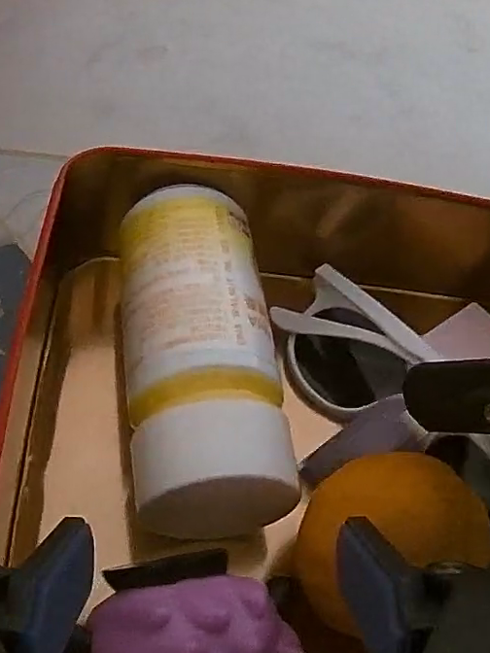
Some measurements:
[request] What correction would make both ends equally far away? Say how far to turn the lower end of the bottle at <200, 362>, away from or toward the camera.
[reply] Turn it away from the camera by 33°.
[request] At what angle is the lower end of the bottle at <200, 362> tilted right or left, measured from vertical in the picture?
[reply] Right by 7°.
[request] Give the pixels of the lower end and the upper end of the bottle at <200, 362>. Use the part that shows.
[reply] <221, 540> and <179, 185>
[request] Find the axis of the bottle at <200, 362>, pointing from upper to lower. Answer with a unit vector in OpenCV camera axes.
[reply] (0.13, 0.82, -0.55)
